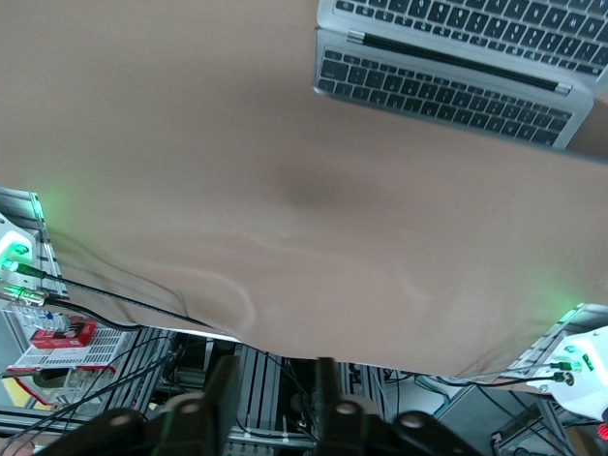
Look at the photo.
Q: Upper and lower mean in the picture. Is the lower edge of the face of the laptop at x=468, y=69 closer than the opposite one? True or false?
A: False
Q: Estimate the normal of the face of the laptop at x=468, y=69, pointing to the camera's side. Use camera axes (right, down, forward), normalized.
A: (-0.03, 0.64, -0.77)
